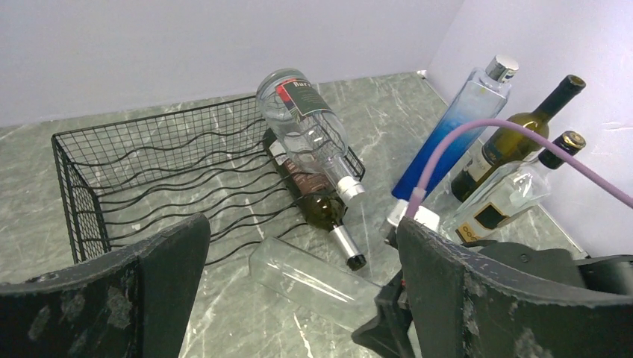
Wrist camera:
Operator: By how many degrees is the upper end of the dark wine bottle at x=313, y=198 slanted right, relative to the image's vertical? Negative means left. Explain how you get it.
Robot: Ends: upper x=261, y=134; lower x=366, y=264
Result: -39
